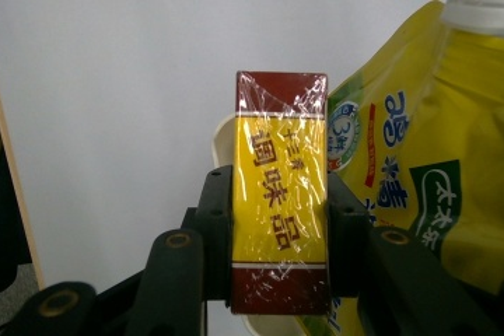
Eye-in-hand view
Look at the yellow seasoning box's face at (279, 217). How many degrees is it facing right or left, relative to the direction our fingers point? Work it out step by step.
Normal (right, down, forward): x=0.01, y=-0.14, z=-0.99
Fingers: x=-0.03, y=-0.31, z=0.95
Result: Left by 2 degrees.
